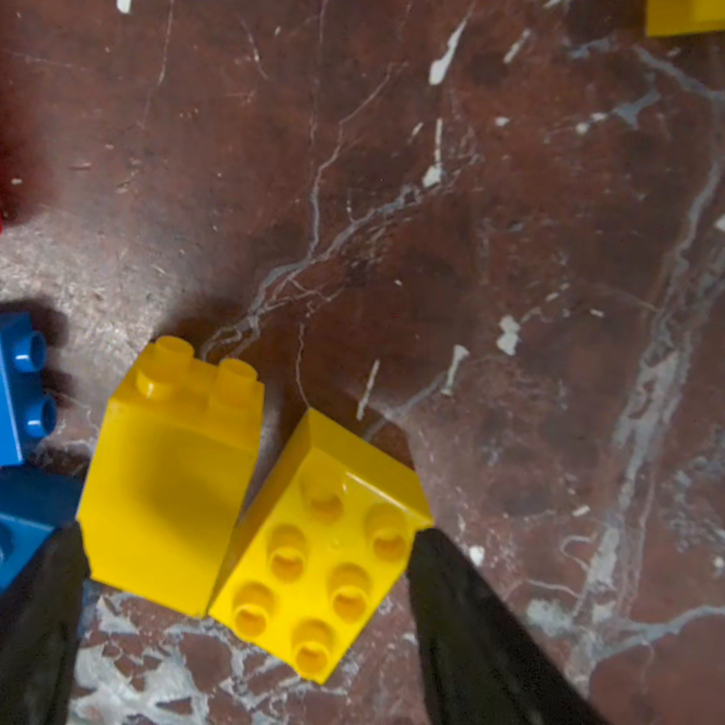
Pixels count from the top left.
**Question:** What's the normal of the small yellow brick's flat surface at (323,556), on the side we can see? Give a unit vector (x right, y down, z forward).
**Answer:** x=0.10, y=0.37, z=-0.93

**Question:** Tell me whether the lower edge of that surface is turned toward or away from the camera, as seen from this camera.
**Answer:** away from the camera

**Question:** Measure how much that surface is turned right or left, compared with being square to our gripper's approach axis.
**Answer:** left by 7°

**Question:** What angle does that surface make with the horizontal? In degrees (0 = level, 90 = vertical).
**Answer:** 1°

